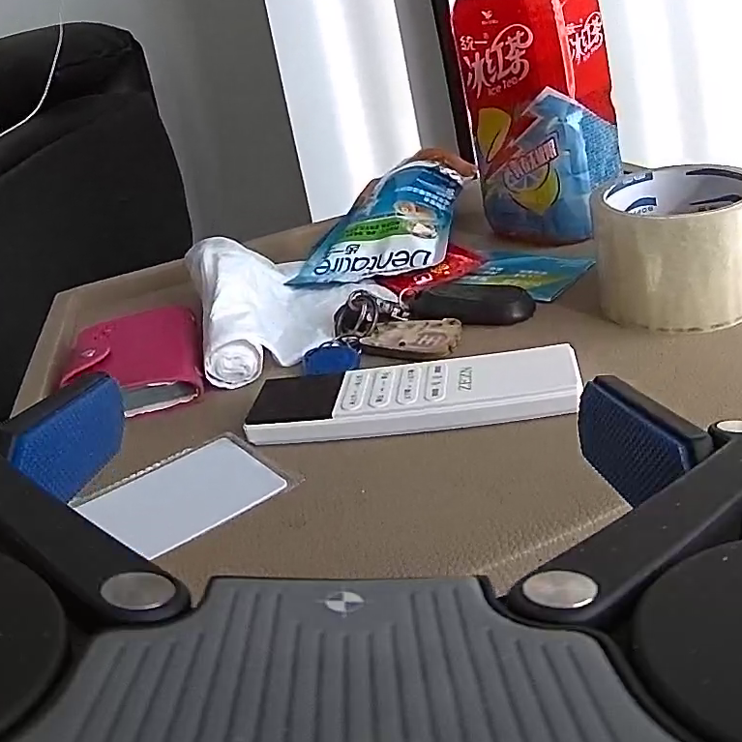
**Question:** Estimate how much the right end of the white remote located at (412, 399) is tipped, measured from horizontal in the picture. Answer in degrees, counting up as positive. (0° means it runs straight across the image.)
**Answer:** 7

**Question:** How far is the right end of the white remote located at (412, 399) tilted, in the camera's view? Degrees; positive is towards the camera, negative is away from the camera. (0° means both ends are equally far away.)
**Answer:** 8

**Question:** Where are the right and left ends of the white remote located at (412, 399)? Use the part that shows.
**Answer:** (580, 375) and (243, 416)

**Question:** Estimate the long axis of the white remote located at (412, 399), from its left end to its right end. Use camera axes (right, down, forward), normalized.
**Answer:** x=0.98, y=-0.12, z=-0.18

